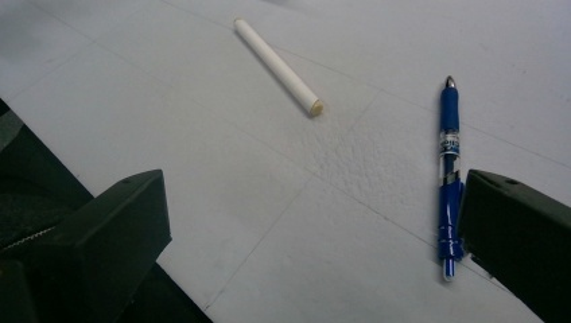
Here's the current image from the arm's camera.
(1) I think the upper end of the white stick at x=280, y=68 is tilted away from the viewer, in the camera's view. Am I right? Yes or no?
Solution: Yes.
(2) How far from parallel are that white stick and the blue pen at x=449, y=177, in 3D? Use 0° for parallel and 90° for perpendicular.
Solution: 45°.
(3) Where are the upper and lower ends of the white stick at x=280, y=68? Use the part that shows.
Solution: x=235, y=20 and x=320, y=113
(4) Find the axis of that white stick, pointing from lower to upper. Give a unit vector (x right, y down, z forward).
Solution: [-0.49, -0.70, 0.52]
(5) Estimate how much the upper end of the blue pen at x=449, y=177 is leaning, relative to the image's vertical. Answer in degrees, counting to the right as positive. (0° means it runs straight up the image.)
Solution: 0
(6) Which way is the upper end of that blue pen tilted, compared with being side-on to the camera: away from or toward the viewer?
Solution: Away.
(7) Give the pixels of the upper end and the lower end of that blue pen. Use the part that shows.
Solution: x=449, y=77 and x=449, y=280
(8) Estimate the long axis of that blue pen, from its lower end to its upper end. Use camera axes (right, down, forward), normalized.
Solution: [0.24, -0.87, 0.43]
